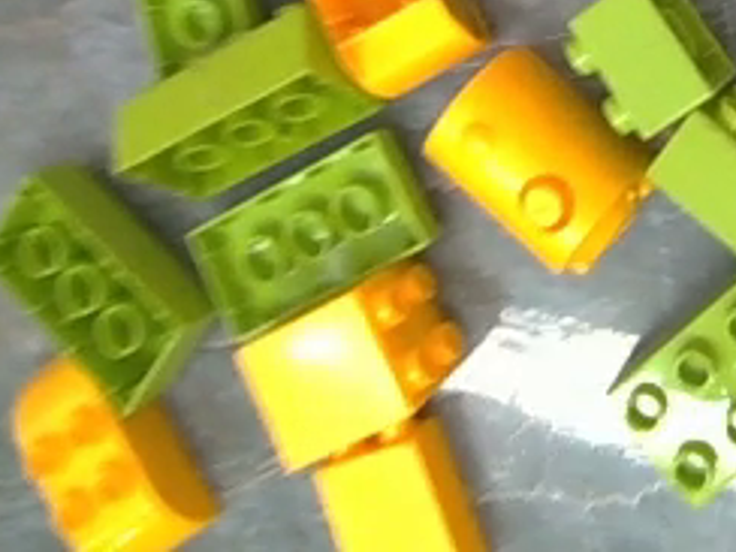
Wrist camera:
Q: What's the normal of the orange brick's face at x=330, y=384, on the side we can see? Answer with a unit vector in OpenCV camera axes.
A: (-0.46, 0.29, -0.84)
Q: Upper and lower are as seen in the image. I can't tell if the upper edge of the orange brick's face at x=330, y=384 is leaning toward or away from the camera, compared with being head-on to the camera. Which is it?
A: Toward the camera
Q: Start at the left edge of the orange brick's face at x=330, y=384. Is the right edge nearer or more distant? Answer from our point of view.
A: Nearer
